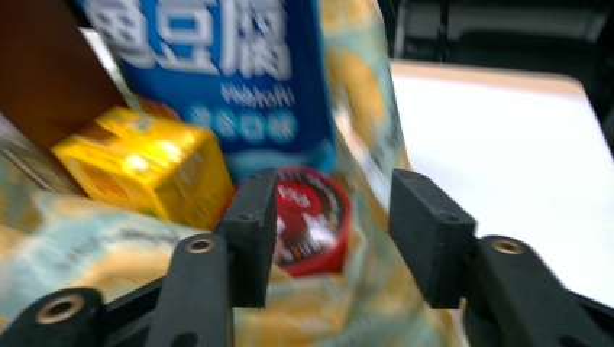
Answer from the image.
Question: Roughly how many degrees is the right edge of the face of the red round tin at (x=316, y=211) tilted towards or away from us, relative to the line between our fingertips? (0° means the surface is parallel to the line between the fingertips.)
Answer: Away by 2 deg.

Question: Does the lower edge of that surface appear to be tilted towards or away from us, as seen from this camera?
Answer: Towards.

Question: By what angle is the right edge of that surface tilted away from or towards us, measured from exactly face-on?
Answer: Away by 5 deg.

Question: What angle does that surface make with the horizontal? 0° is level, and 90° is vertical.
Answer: 6 deg.

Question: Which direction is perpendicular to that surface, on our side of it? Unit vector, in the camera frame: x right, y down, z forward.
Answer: (0.05, -0.73, -0.68)

